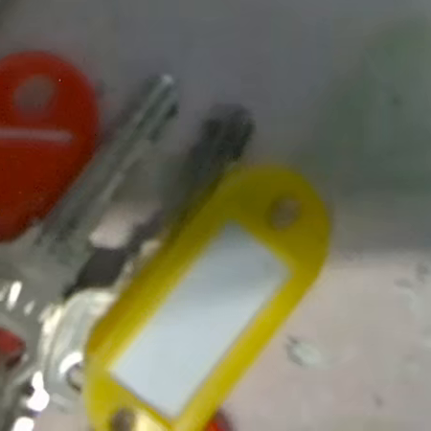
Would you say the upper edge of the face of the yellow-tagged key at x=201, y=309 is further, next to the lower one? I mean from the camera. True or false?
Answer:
False.
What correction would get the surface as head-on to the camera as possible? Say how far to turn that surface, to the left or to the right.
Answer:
Turn it left by 7 deg.
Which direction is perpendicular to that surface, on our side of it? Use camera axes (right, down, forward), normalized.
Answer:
x=0.12, y=0.47, z=-0.88
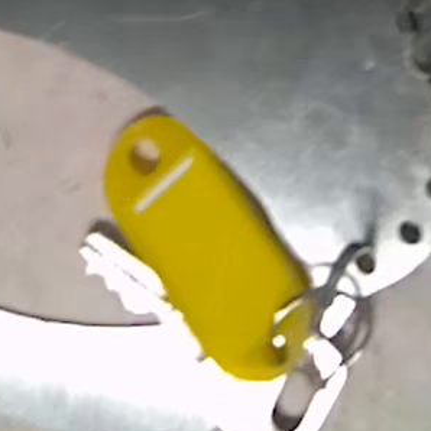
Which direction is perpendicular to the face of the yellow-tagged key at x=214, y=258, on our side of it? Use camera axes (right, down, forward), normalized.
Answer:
x=-0.30, y=0.29, z=-0.91
